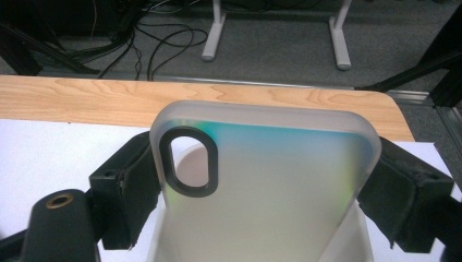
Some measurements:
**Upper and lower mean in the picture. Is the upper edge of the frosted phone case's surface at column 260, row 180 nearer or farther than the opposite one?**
nearer

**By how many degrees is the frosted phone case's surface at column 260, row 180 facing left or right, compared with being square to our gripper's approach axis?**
4° left

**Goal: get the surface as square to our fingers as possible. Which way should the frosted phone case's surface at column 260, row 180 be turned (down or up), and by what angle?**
turn it 13° up

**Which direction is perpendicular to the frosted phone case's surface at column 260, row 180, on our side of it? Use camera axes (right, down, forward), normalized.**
x=-0.06, y=0.51, z=-0.86

